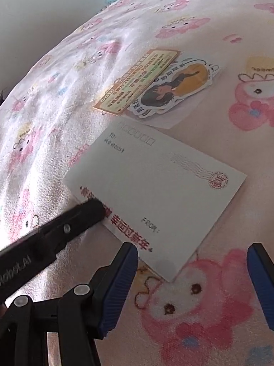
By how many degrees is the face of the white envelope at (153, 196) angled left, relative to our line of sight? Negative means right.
22
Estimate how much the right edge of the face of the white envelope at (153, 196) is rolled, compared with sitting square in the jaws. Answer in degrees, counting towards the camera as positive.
12
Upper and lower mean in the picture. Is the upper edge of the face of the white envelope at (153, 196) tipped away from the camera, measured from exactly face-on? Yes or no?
Yes
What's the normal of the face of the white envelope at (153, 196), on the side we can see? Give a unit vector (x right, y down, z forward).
[-0.41, -0.43, -0.80]
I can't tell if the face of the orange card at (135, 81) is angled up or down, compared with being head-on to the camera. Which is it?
Up
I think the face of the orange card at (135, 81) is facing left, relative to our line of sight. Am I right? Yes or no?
Yes
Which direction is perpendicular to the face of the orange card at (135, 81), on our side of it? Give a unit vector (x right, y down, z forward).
[-0.49, -0.40, -0.77]
